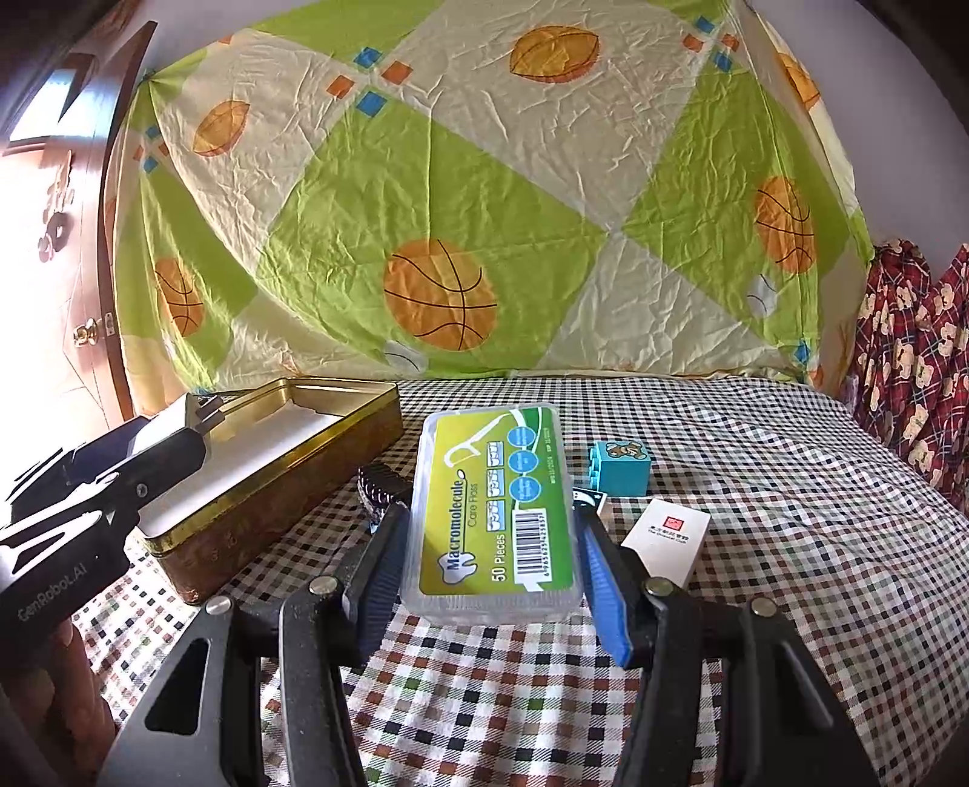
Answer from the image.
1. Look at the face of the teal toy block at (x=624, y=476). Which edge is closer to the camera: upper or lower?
upper
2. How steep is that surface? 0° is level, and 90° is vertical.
88°
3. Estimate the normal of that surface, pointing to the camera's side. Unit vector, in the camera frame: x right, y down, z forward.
x=-0.18, y=0.29, z=-0.94
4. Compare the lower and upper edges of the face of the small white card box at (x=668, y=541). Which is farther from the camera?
upper
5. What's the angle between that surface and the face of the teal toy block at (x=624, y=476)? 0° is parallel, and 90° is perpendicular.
88°
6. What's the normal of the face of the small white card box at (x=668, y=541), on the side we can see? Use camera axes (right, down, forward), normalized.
x=-0.07, y=-0.94, z=-0.32
